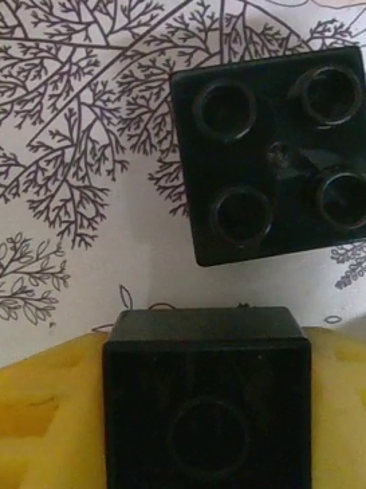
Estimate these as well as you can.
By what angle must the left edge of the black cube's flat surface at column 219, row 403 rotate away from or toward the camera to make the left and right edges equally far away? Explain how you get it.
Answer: Normal (right, down, forward): (-0.10, 0.18, -0.98)
Result: Turn it 2 degrees toward the camera
